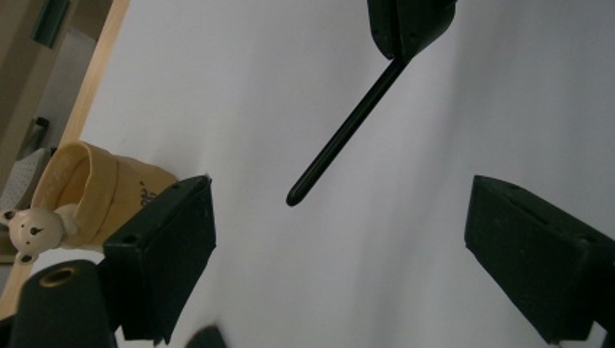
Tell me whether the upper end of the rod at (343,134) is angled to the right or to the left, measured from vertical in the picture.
To the right.
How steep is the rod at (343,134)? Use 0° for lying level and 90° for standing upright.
14 degrees.
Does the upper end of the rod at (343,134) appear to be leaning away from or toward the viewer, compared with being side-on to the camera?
Away from the viewer.
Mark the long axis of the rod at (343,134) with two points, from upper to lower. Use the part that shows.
(403,57) and (289,205)
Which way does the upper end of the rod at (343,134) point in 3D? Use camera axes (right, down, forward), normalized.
x=0.60, y=-0.78, z=0.18
